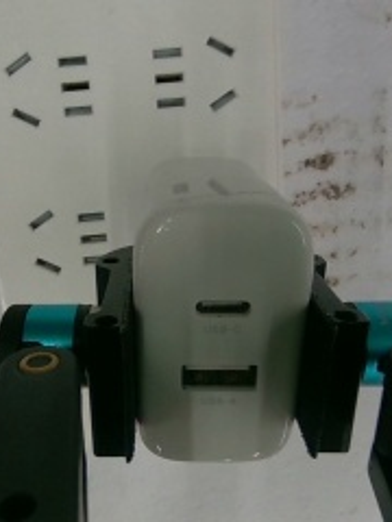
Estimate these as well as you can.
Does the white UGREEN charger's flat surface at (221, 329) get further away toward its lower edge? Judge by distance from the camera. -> Yes.
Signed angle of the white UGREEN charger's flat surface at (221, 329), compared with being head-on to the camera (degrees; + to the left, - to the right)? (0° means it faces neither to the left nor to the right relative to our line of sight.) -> -8
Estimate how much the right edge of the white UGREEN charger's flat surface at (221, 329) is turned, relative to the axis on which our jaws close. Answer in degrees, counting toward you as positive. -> 0
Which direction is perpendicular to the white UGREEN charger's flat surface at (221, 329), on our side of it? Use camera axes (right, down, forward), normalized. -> x=0.08, y=0.30, z=-0.95
